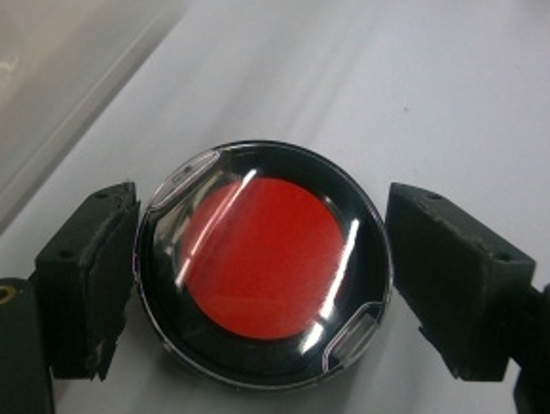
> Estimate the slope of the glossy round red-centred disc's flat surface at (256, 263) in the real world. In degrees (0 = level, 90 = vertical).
1°.
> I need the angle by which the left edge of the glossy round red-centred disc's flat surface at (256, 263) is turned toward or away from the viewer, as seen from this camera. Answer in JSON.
{"direction": "toward", "degrees": 5}
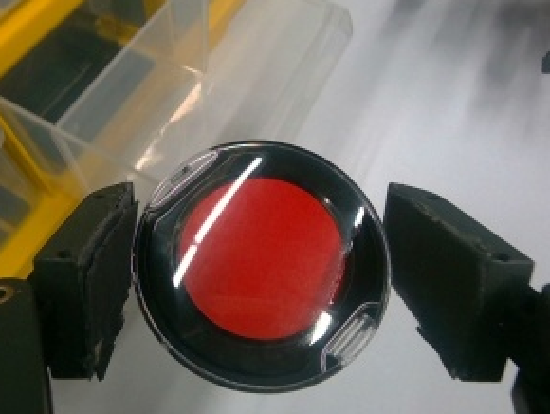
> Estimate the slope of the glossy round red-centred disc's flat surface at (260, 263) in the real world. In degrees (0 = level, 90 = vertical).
10°.
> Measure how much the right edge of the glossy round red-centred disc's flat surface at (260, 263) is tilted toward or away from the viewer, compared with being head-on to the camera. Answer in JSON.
{"direction": "away", "degrees": 5}
